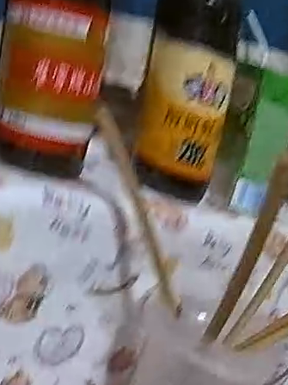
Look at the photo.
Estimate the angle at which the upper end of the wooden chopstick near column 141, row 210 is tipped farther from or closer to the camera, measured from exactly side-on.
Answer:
23° closer
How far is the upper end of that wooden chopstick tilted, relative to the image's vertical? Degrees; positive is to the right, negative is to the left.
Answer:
-20
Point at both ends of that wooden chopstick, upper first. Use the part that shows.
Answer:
column 98, row 106 and column 174, row 318
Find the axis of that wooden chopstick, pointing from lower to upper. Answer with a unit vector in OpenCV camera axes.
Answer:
[-0.33, -0.87, -0.35]
